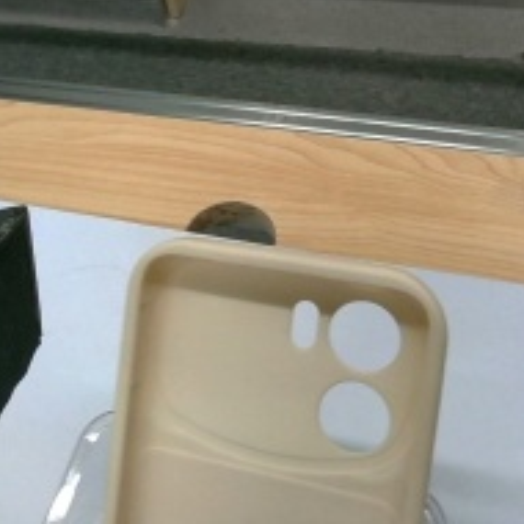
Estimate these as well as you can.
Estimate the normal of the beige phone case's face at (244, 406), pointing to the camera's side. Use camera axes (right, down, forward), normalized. (-0.17, 0.07, -0.98)
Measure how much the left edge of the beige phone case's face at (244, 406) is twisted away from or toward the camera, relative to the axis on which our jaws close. 11° away from the camera
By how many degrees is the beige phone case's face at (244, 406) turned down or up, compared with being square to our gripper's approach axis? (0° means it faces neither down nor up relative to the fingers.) 20° up
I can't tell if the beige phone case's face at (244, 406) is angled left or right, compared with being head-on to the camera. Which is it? Left
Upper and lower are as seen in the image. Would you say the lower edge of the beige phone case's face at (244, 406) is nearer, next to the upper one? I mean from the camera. No
